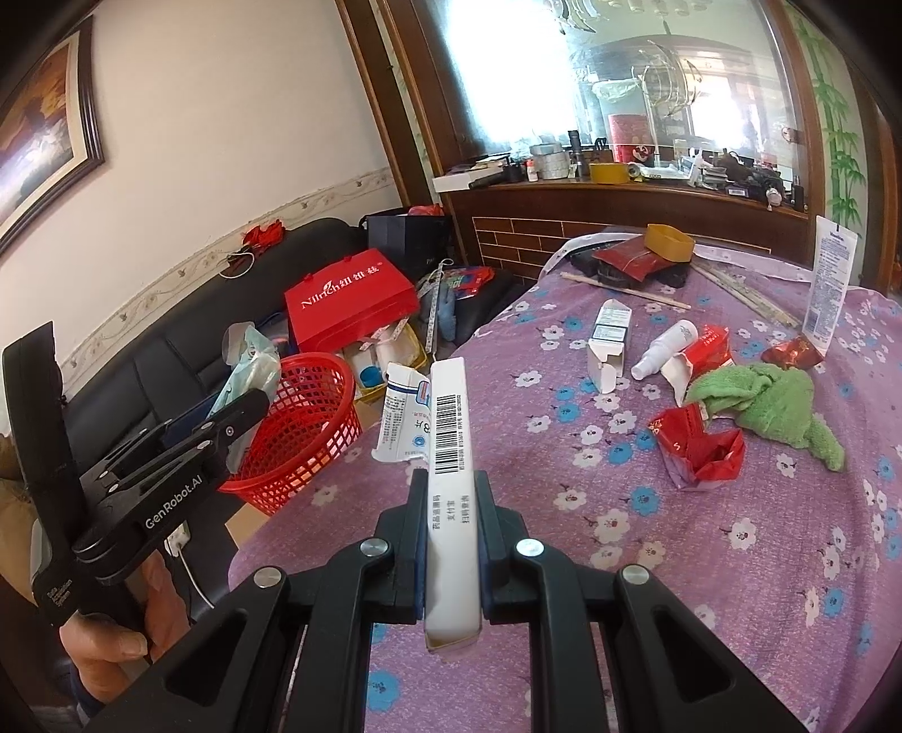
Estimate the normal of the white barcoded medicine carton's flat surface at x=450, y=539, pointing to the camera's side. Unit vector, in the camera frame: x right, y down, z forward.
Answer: [-0.01, -0.77, -0.64]
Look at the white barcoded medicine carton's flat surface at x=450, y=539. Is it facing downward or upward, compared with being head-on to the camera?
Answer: Up
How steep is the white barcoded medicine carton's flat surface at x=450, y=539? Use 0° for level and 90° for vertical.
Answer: 13 degrees
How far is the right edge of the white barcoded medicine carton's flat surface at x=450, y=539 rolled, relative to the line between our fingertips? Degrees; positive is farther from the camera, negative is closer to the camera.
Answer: -1
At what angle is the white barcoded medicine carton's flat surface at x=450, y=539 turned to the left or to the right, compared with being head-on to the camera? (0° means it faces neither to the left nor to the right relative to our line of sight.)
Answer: Left by 1 degree
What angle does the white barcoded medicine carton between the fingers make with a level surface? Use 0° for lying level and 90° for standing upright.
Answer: 5 degrees
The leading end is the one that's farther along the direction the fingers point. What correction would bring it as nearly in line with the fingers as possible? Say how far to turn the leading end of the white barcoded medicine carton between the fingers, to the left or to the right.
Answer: Turn it right by 1 degree
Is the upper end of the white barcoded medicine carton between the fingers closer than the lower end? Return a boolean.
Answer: False
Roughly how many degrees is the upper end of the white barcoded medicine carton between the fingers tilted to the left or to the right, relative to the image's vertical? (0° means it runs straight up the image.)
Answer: Left by 2 degrees
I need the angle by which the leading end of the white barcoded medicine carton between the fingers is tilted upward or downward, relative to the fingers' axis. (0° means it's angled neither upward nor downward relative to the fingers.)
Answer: Up by 29 degrees
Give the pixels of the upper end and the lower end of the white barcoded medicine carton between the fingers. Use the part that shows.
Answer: x=446, y=358 and x=455, y=650
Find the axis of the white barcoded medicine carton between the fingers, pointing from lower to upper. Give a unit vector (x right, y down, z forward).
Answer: [-0.03, -0.64, 0.77]
